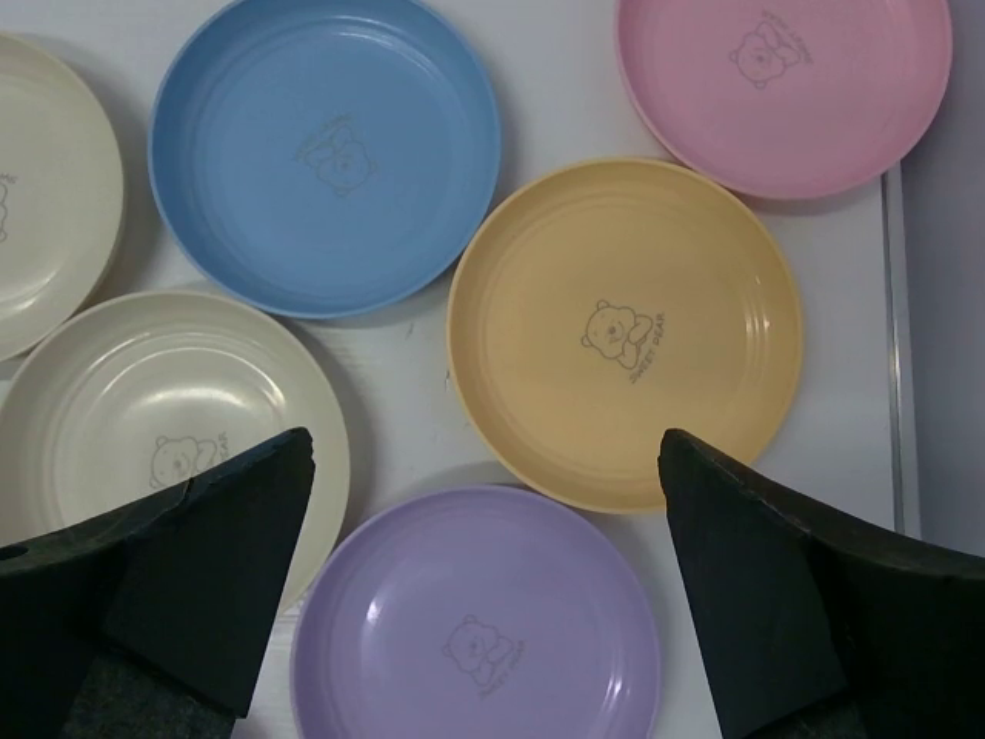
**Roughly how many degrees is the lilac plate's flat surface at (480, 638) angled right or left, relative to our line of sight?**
1 degree left

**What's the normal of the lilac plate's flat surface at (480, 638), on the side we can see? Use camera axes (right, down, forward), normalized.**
x=-0.01, y=-0.04, z=-1.00

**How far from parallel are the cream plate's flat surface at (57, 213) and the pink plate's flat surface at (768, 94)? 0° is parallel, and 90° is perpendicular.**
3 degrees

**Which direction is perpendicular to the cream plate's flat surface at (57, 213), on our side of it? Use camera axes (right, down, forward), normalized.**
x=-0.05, y=-0.05, z=-1.00

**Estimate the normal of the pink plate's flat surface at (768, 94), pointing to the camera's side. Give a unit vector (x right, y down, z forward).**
x=-0.02, y=-0.09, z=-1.00

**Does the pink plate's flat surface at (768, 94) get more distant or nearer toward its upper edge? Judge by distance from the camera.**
more distant

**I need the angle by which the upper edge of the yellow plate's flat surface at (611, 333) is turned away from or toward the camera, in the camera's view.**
6 degrees away from the camera

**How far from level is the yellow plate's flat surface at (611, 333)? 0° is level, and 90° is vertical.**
1 degree

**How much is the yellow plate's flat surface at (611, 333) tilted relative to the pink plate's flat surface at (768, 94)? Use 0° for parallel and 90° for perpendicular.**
3 degrees

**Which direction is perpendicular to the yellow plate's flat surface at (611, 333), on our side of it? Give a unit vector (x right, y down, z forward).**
x=0.00, y=-0.05, z=-1.00

